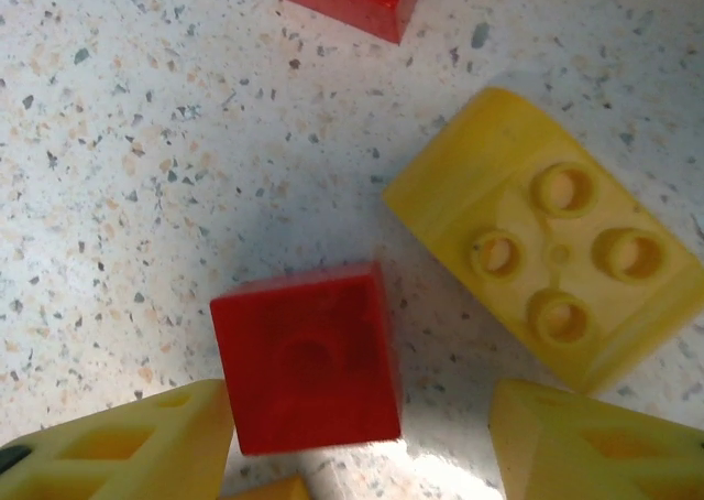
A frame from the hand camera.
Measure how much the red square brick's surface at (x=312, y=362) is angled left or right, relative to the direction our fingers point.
5° left.
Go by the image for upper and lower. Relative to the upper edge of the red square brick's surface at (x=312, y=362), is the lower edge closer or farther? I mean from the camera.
Farther.
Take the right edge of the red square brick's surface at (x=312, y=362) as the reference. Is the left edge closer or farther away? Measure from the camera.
Farther away.
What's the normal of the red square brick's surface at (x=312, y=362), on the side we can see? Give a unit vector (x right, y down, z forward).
(-0.10, 0.11, -0.99)
